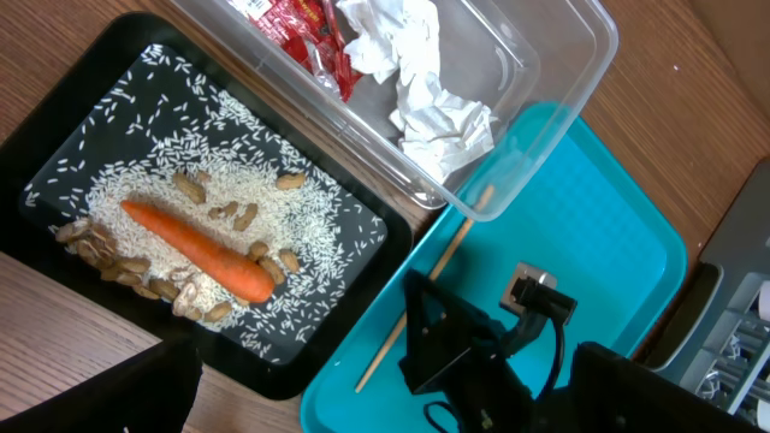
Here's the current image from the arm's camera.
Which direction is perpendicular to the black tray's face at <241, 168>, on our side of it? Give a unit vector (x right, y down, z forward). [0.30, 0.12, -0.95]
